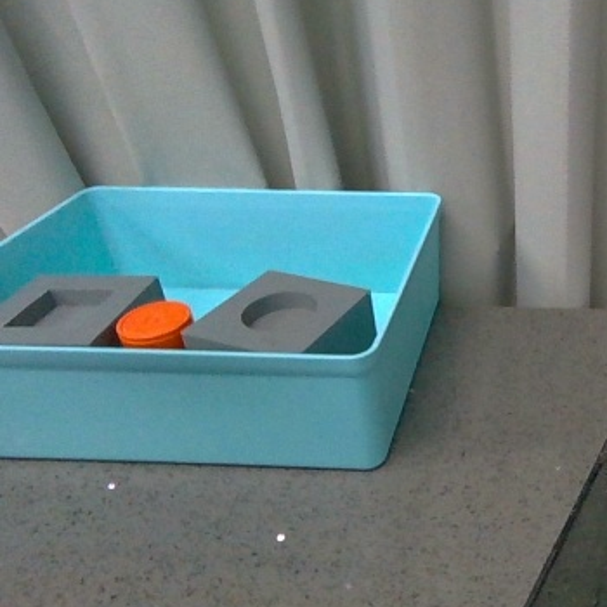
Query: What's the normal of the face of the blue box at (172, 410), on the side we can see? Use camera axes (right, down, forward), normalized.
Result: (-0.31, 0.61, -0.73)
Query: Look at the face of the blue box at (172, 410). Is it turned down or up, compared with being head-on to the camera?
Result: Down
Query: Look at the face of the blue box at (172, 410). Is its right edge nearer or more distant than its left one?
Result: Nearer
